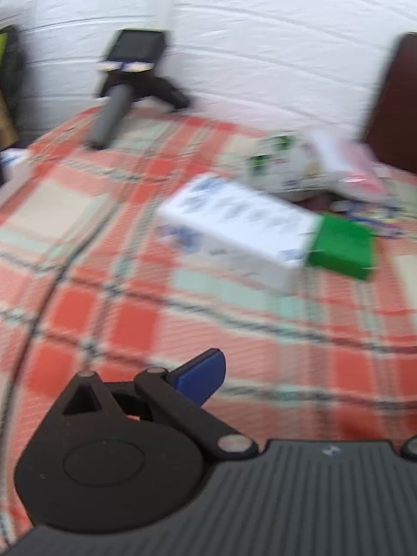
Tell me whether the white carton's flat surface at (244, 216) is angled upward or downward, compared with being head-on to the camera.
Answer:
Upward.
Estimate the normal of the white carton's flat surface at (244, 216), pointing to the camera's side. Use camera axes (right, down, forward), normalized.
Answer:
x=0.09, y=-0.65, z=-0.75
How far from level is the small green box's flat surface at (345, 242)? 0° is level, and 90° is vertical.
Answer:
1°.
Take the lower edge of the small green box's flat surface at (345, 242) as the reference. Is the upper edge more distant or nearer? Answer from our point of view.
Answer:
More distant.
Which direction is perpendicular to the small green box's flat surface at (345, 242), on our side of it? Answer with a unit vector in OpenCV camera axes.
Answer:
x=0.06, y=-0.67, z=-0.74
